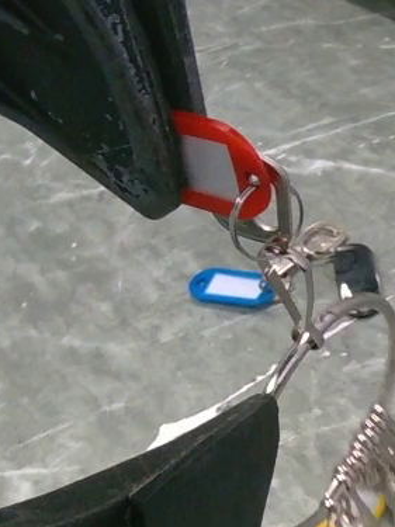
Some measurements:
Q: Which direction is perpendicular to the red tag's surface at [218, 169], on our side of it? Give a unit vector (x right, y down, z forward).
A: x=-0.53, y=0.62, z=-0.58
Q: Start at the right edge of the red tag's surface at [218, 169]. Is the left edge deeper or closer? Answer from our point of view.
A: Deeper.
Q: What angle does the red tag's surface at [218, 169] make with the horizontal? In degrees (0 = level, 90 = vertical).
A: 79°.
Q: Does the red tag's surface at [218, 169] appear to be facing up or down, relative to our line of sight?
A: Down.
